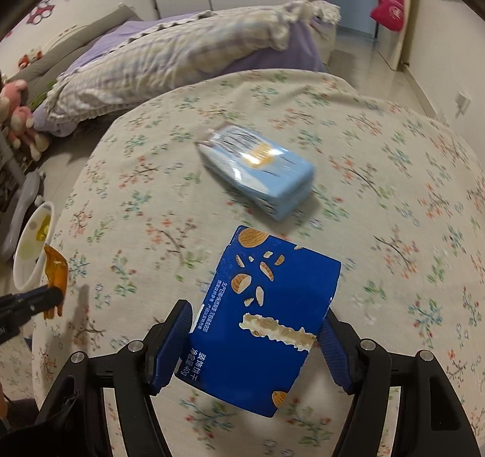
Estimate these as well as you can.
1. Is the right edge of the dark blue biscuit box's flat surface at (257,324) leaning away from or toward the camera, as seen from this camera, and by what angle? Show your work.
Normal (right, down, forward): (-0.13, -0.44, -0.89)
Result: 4 degrees toward the camera
